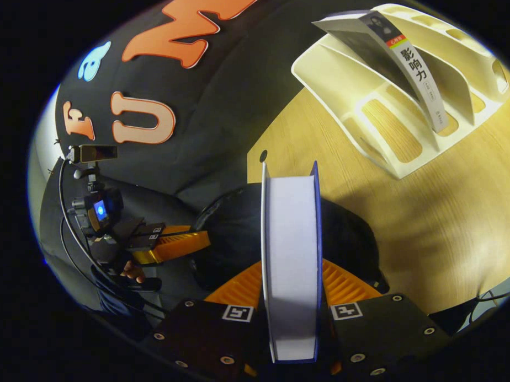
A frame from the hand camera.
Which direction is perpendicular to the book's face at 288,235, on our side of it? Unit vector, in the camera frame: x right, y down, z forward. (-0.20, -0.30, -0.93)
